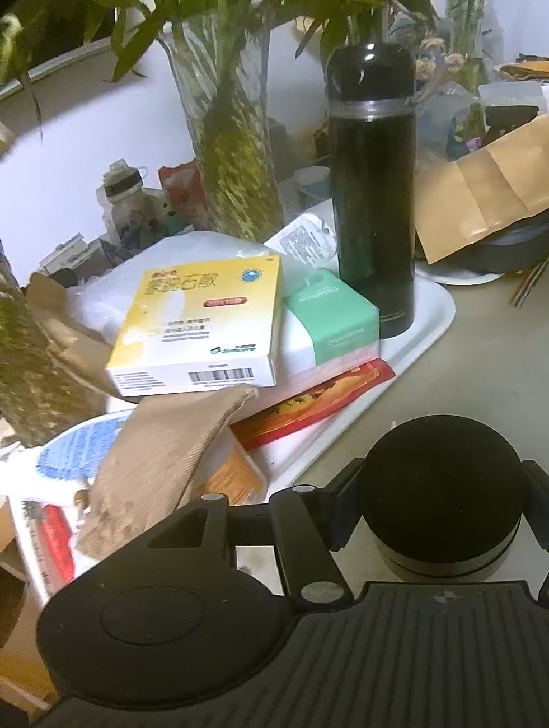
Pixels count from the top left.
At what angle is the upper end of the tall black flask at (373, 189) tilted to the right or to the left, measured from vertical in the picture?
3° to the left

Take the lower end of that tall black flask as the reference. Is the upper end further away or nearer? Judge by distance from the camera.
nearer

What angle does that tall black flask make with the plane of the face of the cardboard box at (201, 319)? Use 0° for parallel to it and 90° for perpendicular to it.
80°

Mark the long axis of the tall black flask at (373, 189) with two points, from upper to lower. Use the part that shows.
(369, 42) and (383, 338)

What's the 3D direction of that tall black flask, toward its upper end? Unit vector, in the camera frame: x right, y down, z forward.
[-0.25, -0.74, -0.63]

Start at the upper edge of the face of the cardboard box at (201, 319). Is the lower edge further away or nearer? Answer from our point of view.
nearer

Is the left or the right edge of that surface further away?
the left edge

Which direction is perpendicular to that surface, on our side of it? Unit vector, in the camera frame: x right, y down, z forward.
[-0.15, -0.65, -0.75]

